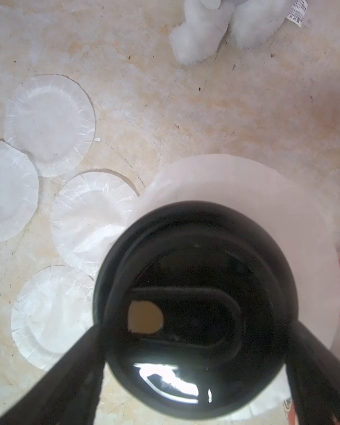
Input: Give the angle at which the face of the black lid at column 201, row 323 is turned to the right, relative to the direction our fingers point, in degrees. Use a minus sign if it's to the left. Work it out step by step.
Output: Normal (right, down, forward): [-0.15, 0.07, -0.99]
Fingers: [0.09, -0.46, 0.88]
Result: -3
